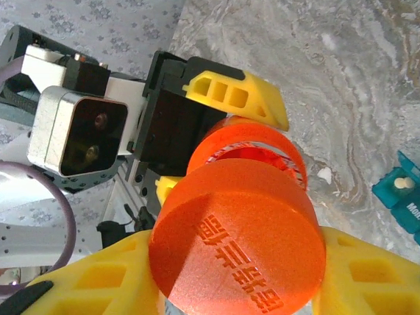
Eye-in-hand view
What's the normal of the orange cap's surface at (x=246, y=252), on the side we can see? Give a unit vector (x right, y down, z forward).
[-0.14, 0.40, -0.91]
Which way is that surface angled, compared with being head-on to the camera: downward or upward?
Down.
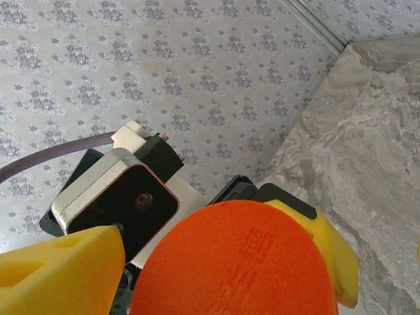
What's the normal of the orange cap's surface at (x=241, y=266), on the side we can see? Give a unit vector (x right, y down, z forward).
[-0.16, -0.58, -0.80]
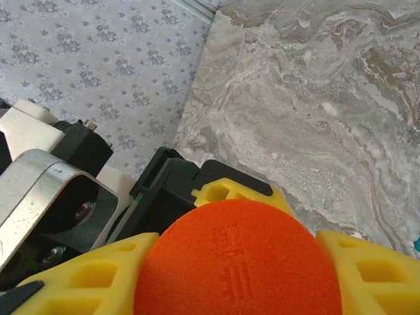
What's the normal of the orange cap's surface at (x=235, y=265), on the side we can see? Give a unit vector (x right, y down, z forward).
[-0.08, -0.54, -0.84]
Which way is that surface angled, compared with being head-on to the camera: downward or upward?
Up.
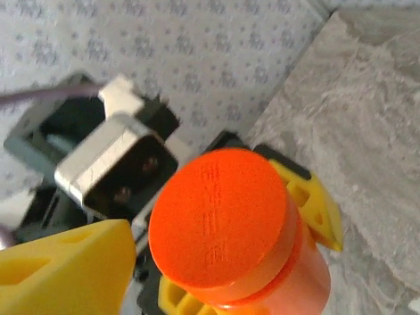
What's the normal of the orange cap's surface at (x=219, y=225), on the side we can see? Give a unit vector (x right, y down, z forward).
[-0.36, -0.52, -0.77]
